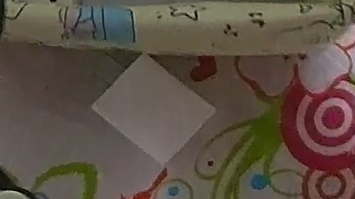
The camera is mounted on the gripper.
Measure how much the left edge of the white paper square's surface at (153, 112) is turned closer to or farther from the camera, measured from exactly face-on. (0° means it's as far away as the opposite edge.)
farther from the camera by 8 deg
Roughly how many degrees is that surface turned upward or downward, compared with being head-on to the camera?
downward by 2 deg
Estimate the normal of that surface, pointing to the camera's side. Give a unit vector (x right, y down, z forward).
(-0.09, 0.02, -1.00)
